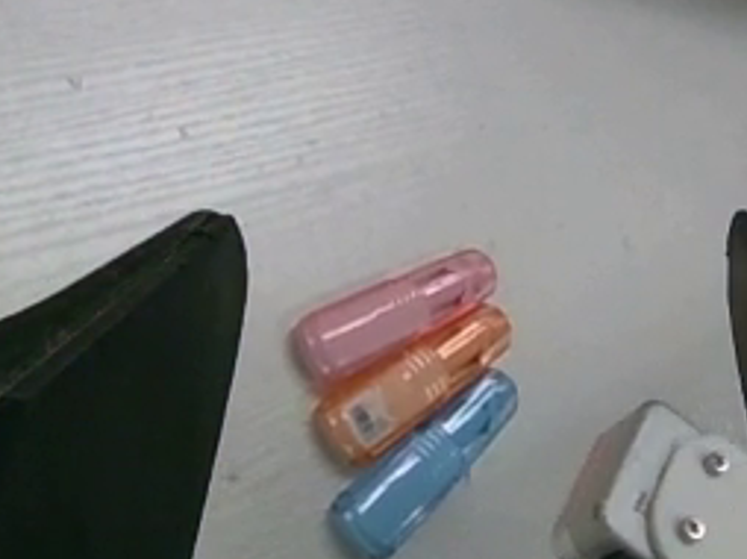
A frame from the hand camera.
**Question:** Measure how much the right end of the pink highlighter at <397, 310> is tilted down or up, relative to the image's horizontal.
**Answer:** up by 26 deg

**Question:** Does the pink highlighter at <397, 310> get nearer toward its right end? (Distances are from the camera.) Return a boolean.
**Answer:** false

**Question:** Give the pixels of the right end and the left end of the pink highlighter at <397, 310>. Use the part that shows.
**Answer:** <493, 265> and <299, 357>

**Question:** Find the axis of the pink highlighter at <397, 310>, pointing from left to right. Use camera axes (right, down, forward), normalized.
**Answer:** x=0.79, y=-0.35, z=0.50

